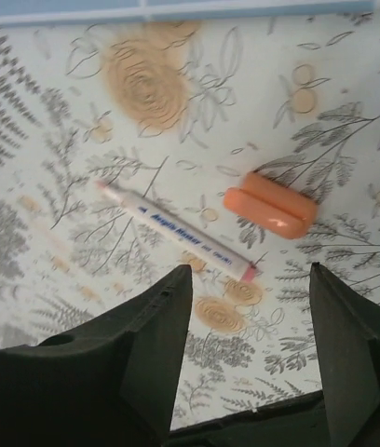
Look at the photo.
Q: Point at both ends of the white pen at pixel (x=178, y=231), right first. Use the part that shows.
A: (x=254, y=277) and (x=97, y=181)
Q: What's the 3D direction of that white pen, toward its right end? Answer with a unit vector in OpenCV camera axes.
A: x=0.85, y=0.53, z=-0.08
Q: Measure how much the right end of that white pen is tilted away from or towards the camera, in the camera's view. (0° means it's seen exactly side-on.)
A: 6° towards
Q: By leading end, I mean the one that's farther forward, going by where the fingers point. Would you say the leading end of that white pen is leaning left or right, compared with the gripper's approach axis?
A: left
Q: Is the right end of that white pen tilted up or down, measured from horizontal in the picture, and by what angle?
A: 32° down
